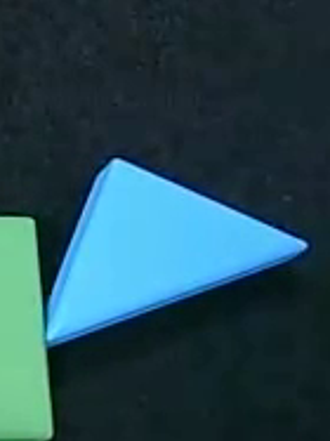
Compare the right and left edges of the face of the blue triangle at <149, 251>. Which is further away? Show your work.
Normal (right, down, forward): (0.40, -0.33, -0.85)
Result: the right edge

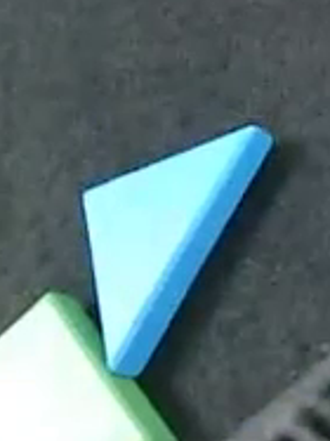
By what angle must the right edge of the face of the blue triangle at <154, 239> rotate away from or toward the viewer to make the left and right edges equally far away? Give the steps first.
Normal (right, down, forward): (-0.53, -0.24, -0.81)
Result: turn it 34 degrees away from the viewer

